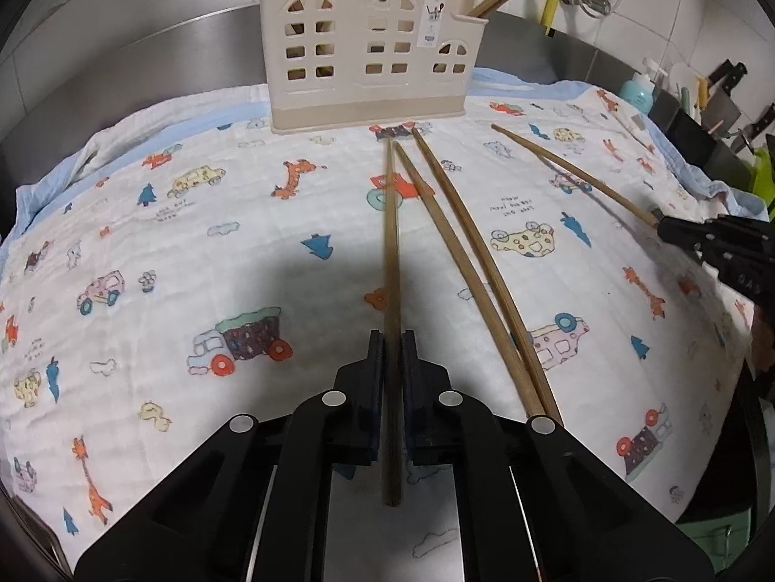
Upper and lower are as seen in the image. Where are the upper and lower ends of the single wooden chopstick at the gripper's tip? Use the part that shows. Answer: (x=389, y=136) and (x=394, y=506)
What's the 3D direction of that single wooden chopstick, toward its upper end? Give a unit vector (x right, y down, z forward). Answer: x=0.00, y=-0.85, z=0.53
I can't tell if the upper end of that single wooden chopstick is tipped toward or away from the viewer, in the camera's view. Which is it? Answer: away from the viewer
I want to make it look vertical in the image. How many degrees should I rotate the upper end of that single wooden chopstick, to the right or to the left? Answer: turn it 1 degree to the right
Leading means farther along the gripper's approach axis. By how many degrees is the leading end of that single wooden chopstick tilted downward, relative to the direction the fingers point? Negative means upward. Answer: -38
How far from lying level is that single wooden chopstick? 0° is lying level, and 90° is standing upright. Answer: 1 degree
